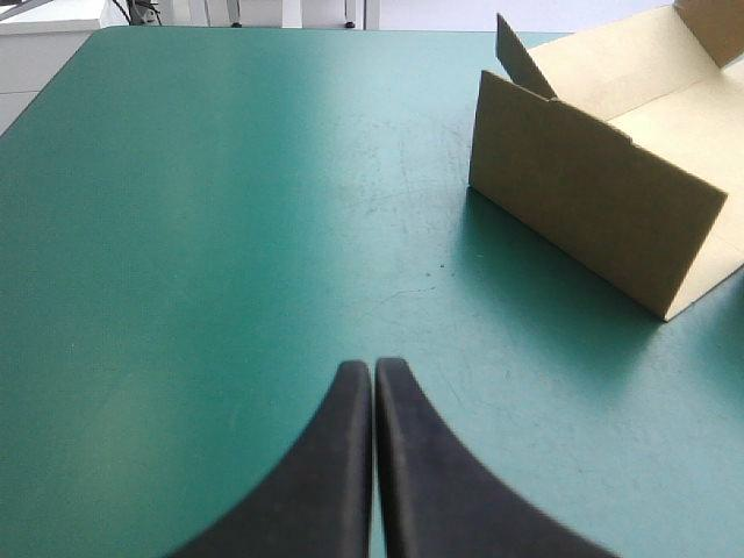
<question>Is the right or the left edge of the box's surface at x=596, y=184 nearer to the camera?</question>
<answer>Right.</answer>
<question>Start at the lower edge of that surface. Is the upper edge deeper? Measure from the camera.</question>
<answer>No.</answer>
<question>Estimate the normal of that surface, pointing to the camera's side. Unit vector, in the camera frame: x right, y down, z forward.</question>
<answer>x=-0.81, y=0.45, z=-0.37</answer>
